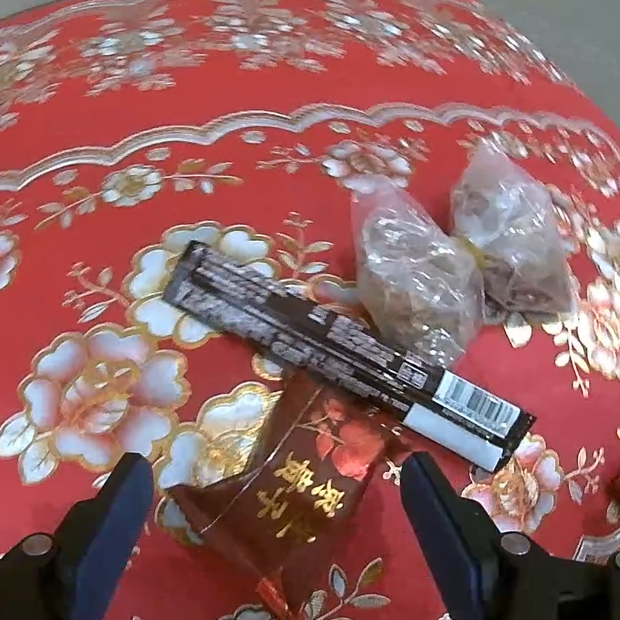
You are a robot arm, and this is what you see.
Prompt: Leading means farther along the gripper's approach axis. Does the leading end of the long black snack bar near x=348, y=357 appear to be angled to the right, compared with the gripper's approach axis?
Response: no

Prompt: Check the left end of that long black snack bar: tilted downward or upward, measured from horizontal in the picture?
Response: up

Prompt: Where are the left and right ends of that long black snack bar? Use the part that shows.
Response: x=174, y=266 and x=519, y=450

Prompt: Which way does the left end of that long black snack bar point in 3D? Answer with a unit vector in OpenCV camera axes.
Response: [-0.88, -0.45, 0.13]

